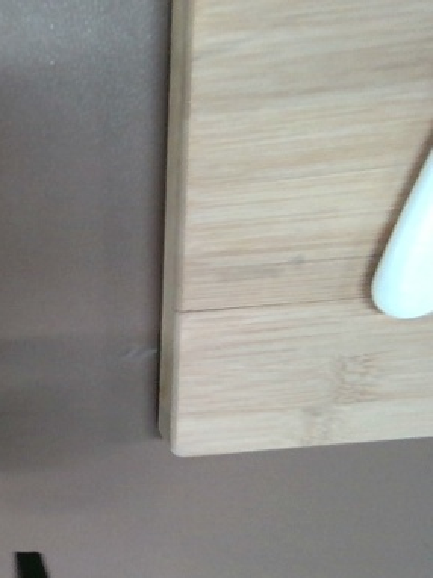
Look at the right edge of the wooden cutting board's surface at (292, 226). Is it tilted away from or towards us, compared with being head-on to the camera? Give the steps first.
Normal (right, down, forward): [0.36, 0.32, -0.88]
Result: away from us

